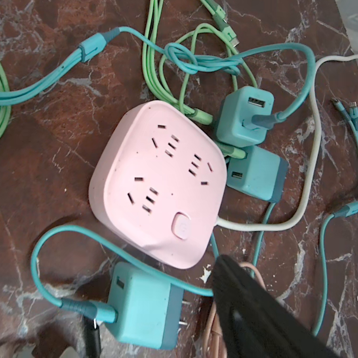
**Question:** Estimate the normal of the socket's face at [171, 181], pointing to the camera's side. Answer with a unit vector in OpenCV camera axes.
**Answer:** x=0.65, y=-0.01, z=-0.76

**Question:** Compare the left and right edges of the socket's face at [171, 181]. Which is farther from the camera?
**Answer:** the right edge

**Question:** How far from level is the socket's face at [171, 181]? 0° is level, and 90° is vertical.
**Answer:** 0°

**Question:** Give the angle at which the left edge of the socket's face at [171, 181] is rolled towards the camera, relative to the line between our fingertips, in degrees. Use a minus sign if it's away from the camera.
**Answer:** 23

